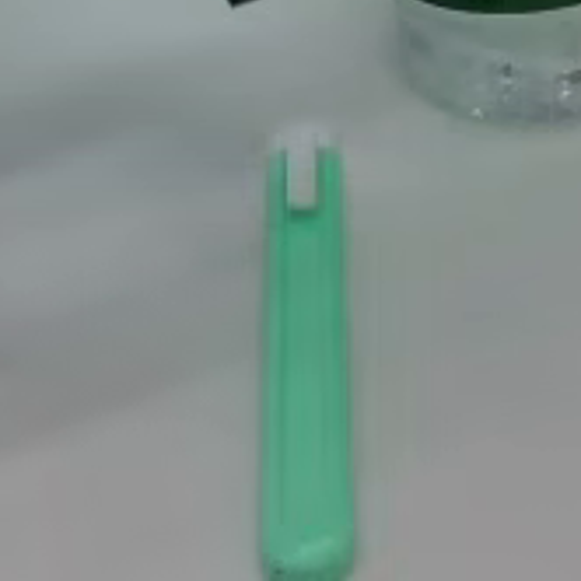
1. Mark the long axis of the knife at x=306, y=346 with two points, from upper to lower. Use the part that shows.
x=301, y=127 and x=311, y=579
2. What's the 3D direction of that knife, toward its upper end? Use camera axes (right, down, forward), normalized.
(-0.01, -0.58, 0.81)
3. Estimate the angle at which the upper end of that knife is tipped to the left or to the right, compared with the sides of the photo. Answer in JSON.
{"direction": "left", "degrees": 1}
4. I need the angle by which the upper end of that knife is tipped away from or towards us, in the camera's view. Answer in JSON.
{"direction": "away", "degrees": 54}
